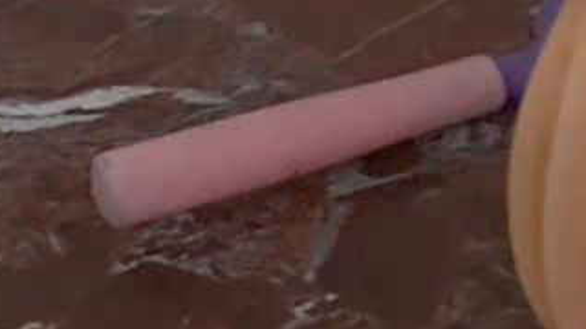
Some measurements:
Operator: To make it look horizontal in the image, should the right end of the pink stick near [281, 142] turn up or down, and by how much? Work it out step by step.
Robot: Ends: right [503, 77]; left [94, 197]
Result: Turn it 16 degrees down
